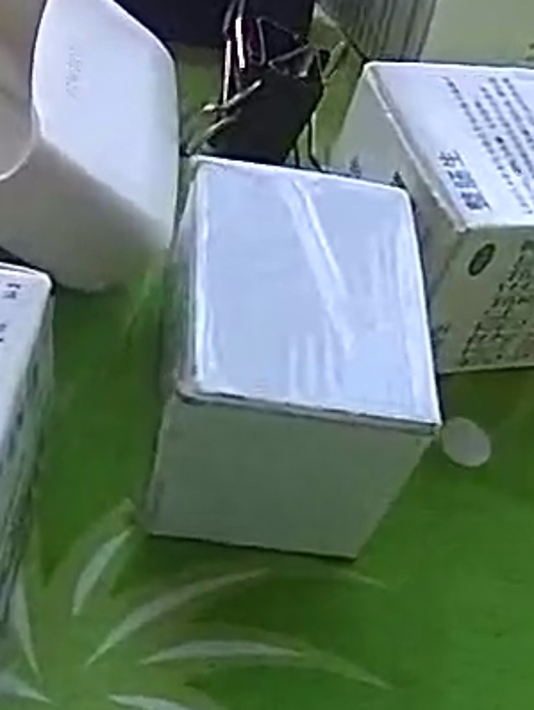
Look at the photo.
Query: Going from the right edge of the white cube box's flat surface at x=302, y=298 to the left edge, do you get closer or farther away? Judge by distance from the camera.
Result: Closer
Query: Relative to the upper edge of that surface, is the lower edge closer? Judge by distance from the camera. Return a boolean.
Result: True
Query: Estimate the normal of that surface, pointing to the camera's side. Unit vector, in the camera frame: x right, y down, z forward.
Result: x=0.20, y=-0.57, z=-0.80
